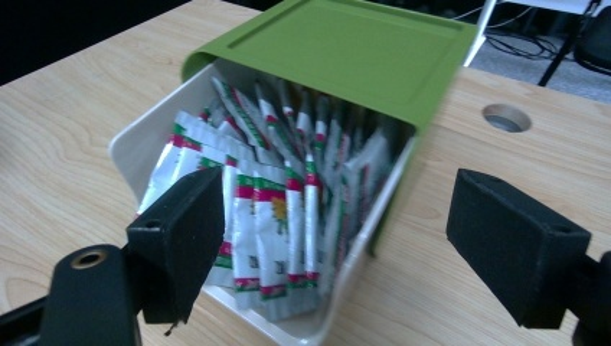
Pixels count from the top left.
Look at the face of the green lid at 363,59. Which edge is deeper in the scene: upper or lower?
The upper edge.
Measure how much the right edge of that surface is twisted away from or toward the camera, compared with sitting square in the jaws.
Toward the camera by 1°.
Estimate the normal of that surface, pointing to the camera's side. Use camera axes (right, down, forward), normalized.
[-0.01, -0.68, -0.73]
